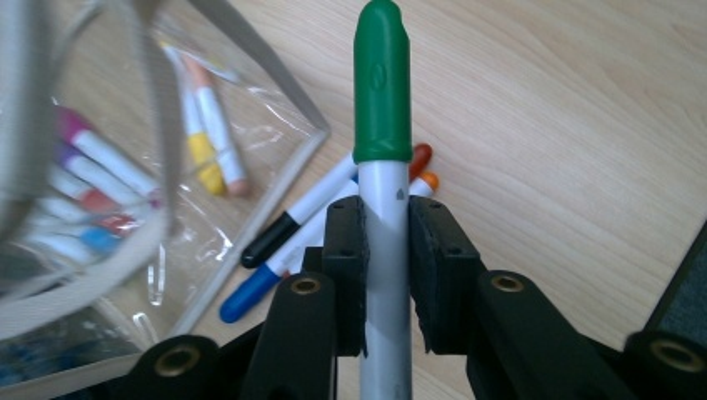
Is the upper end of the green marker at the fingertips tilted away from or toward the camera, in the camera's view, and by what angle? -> Away by 5°.
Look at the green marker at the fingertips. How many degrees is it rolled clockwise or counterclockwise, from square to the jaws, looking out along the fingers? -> Counterclockwise by 1°.
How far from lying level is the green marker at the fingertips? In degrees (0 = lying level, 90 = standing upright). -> 8°.
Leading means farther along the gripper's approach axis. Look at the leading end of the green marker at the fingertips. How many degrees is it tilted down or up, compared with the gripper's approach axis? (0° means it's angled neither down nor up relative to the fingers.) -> Up by 68°.
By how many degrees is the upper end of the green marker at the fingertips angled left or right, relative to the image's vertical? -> Left by 1°.
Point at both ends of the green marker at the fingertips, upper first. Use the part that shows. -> (381,0) and (390,398)
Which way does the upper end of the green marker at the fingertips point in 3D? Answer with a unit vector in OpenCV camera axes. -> (-0.02, -1.00, 0.07)
